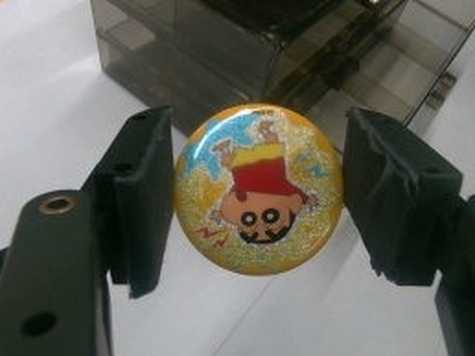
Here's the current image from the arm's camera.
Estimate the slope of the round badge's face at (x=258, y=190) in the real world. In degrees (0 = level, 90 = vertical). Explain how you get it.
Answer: Normal (right, down, forward): [0.02, -0.04, -1.00]
Up: [0.15, -0.55, -0.82]
Result: 32°.
